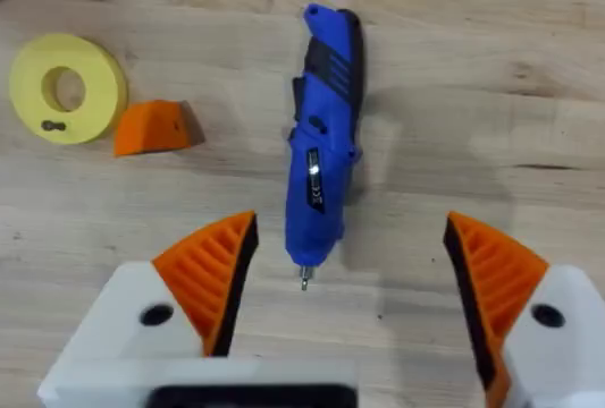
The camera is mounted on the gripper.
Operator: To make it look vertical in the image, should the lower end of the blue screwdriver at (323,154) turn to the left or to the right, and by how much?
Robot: turn it 8° right
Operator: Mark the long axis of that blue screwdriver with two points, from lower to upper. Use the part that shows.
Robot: (304,289) and (344,9)
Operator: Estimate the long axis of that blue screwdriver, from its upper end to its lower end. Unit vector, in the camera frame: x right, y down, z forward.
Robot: [-0.14, 0.98, 0.14]
